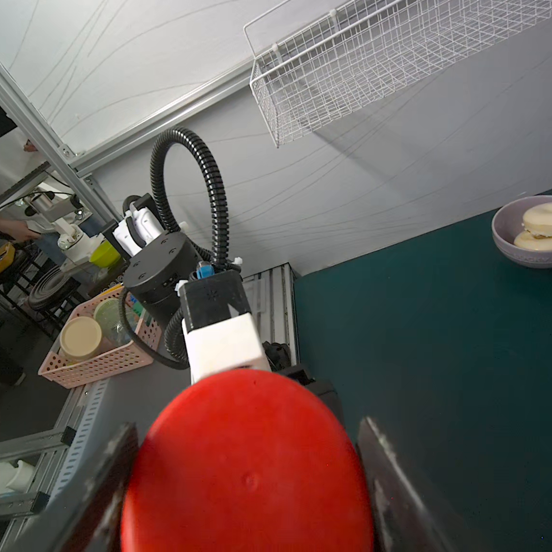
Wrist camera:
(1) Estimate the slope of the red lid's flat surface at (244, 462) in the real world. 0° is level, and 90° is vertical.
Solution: 32°
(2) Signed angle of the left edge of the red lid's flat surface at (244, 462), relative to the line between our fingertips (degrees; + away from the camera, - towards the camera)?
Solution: -3
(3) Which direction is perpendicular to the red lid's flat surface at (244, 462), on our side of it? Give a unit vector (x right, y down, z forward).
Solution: (0.14, -0.58, -0.80)
